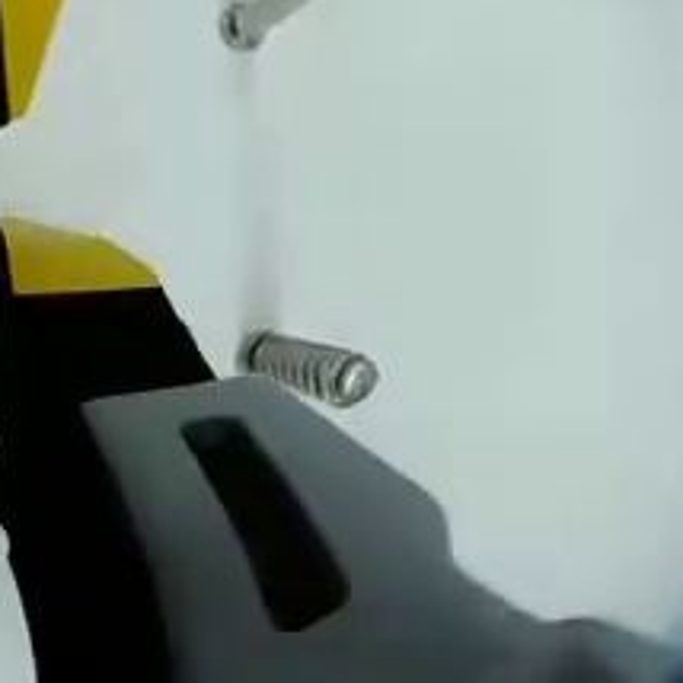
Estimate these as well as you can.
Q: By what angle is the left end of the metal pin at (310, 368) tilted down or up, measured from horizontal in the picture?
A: 18 deg up
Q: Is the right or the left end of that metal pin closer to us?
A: The right end
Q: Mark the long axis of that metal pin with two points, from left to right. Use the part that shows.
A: (245, 345) and (375, 388)
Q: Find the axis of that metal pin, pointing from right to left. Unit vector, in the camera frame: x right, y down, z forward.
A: [-0.59, -0.18, 0.79]
